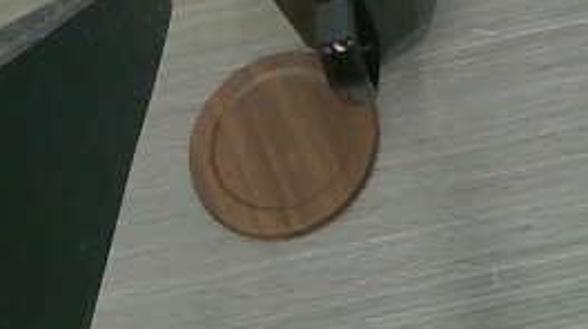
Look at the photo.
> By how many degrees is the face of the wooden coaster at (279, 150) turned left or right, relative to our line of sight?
19° left
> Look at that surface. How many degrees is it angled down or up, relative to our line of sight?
22° up
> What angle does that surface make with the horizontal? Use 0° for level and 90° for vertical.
1°
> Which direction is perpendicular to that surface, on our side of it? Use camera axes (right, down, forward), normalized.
[-0.29, -0.34, -0.90]
